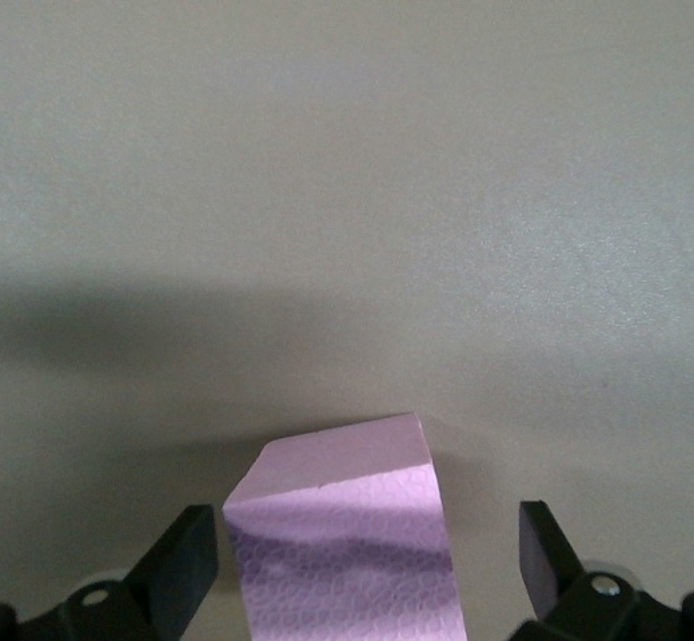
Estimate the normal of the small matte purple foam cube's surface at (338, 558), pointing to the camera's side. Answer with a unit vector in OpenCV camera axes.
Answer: [-0.09, 0.04, -1.00]
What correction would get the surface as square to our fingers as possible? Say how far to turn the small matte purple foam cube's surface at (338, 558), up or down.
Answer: turn it down by 4 deg
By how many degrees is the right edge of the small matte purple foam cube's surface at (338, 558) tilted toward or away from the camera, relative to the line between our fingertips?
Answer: away by 1 deg
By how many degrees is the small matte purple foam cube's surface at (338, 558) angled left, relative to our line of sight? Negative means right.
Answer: 6
